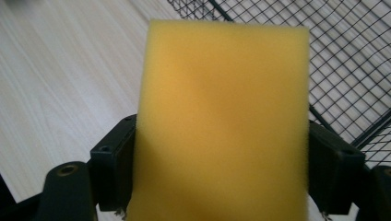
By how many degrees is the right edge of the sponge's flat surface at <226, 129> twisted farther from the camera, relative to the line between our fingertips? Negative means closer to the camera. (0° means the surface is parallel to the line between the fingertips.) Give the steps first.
Normal (right, down, forward): (-0.03, -0.03, -1.00)
Line between the fingertips: (1.00, 0.01, 0.01)
Result: -2

